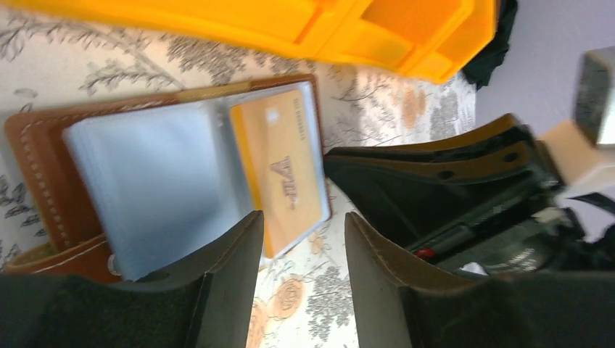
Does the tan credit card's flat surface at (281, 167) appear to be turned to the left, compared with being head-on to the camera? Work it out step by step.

Normal (right, down, forward): (0.79, 0.04, -0.61)
Result: no

